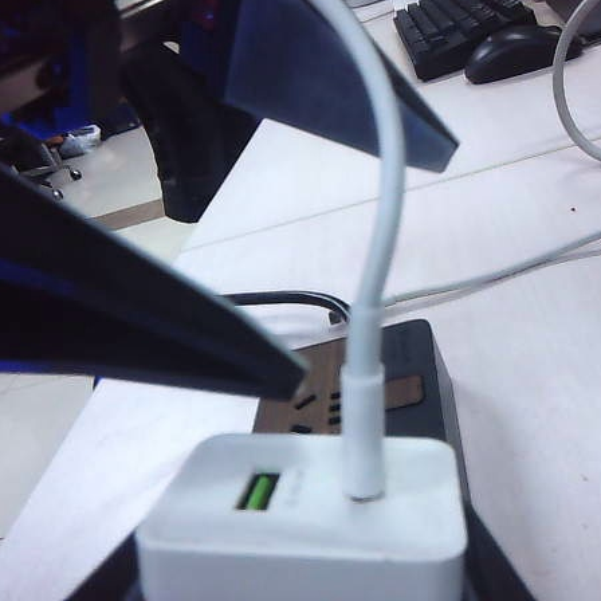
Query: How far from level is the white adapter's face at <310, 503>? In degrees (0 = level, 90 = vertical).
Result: 22°
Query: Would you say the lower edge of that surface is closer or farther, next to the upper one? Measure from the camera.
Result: Closer
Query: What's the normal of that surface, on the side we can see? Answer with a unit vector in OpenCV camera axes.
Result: (-0.05, -0.94, -0.33)
